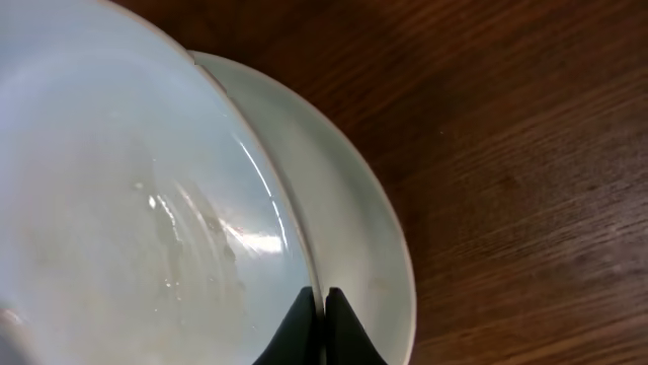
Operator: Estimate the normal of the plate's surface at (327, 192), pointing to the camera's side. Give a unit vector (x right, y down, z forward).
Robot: [-0.19, 0.23, -0.95]
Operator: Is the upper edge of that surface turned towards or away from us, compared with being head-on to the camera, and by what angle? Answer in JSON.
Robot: {"direction": "towards", "degrees": 15}
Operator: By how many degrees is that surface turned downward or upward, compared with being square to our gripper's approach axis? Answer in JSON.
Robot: {"direction": "up", "degrees": 11}
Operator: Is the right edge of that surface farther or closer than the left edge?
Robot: Closer
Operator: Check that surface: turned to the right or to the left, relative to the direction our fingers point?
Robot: Left
